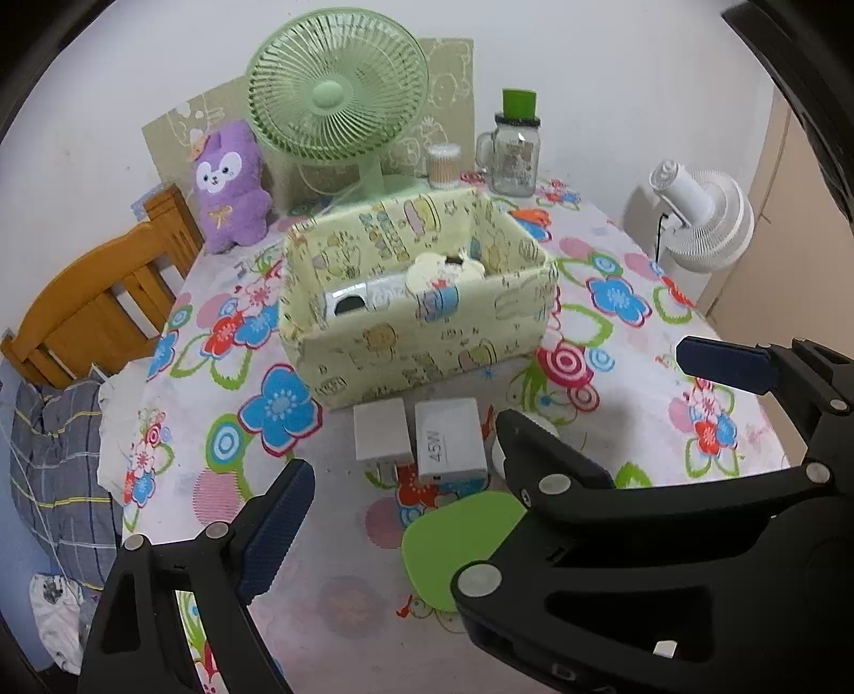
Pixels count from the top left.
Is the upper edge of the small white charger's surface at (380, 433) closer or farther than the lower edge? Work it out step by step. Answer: Normal (right, down, forward): (-0.06, -0.64, -0.77)
Result: Farther.
